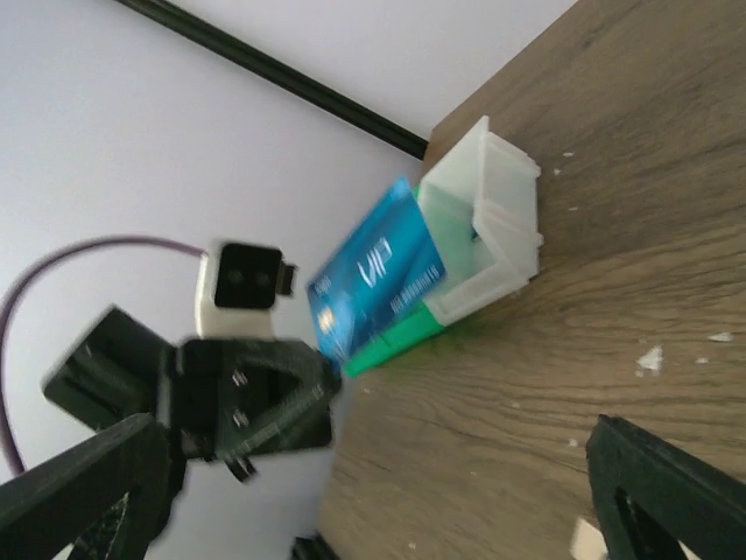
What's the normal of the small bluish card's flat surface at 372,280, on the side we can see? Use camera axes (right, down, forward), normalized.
(-0.75, -0.10, -0.65)
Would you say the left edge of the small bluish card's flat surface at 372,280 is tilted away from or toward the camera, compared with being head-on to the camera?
away from the camera
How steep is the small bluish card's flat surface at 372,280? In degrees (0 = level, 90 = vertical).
26°
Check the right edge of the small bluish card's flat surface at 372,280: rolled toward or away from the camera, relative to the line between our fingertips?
toward the camera
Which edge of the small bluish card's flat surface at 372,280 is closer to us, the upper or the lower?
the lower edge
